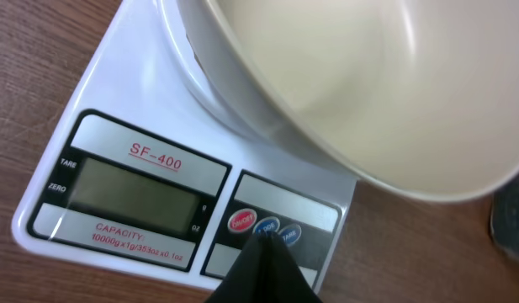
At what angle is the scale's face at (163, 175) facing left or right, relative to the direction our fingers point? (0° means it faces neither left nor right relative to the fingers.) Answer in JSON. {"direction": "right", "degrees": 25}
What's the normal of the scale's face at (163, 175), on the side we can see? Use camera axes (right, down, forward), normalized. x=0.35, y=0.02, z=-0.94
